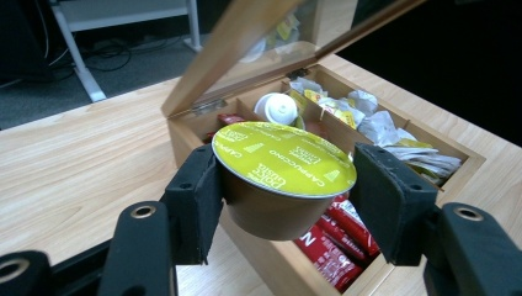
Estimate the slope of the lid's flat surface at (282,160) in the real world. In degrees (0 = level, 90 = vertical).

16 deg.

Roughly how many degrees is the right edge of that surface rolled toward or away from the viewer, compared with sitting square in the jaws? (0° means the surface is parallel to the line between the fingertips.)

Away from the viewer by 11 deg.

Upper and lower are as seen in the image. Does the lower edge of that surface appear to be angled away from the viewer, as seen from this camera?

No.

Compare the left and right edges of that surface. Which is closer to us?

The left edge.

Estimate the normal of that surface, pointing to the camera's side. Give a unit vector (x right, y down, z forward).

(0.19, -0.85, -0.50)

